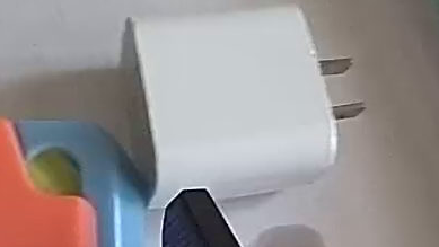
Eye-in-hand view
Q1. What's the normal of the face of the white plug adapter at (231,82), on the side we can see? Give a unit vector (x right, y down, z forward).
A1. [0.25, -0.36, -0.90]

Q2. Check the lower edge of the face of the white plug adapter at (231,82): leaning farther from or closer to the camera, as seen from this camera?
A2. Closer

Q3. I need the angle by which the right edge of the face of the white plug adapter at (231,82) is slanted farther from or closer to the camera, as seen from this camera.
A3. Farther by 17°

